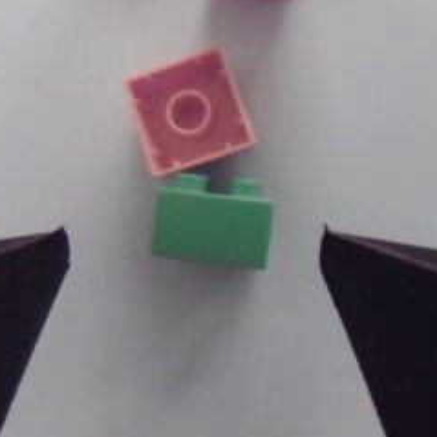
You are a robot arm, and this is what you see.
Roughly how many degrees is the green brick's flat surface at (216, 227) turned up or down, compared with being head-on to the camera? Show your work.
Normal (right, down, forward): (-0.02, 0.11, -0.99)
Result: 7° down
